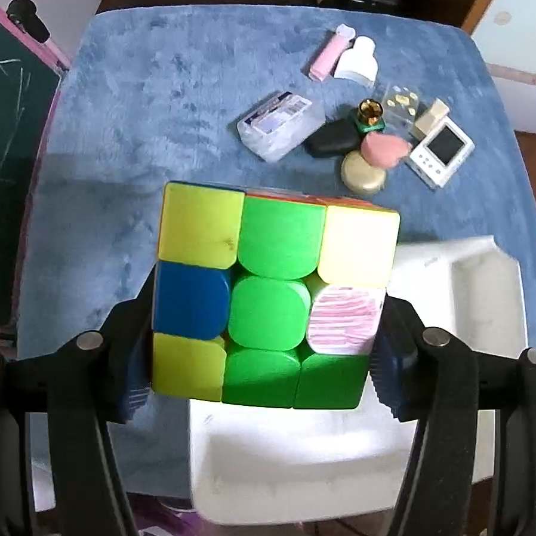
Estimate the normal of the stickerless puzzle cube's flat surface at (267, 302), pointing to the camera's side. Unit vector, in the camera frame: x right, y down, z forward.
[0.03, 0.26, -0.97]
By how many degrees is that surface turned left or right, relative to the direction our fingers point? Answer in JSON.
{"direction": "left", "degrees": 1}
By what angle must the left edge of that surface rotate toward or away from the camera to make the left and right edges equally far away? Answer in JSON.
{"turn": "away", "degrees": 2}
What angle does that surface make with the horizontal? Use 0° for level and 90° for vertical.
26 degrees
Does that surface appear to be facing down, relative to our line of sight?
yes
